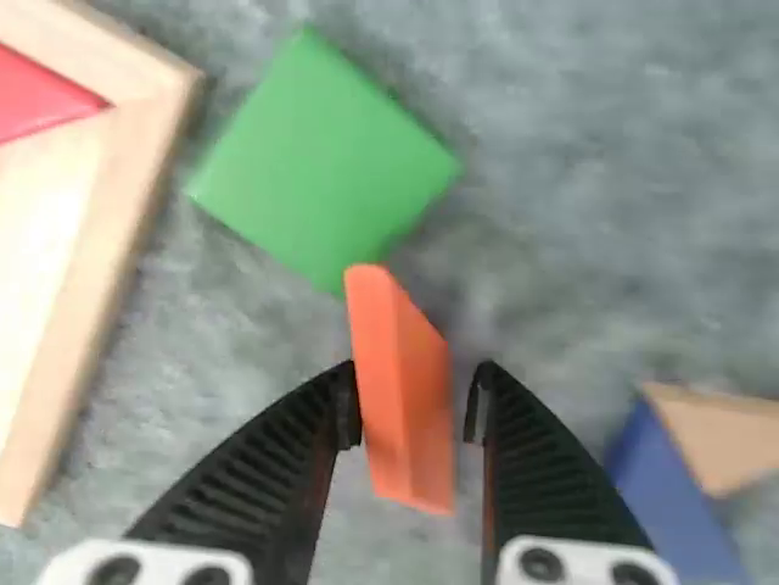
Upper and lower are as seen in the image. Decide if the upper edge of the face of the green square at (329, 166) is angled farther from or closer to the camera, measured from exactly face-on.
closer to the camera
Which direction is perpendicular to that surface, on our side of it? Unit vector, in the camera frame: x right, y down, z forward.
x=-0.04, y=0.46, z=-0.89
